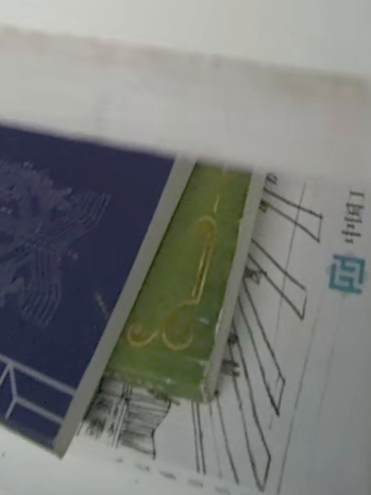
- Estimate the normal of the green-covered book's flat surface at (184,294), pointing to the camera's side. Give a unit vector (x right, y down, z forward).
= x=-0.12, y=-0.43, z=-0.90
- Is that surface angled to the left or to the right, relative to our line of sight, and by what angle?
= Left by 7 degrees
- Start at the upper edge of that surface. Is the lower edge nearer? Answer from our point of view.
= Yes
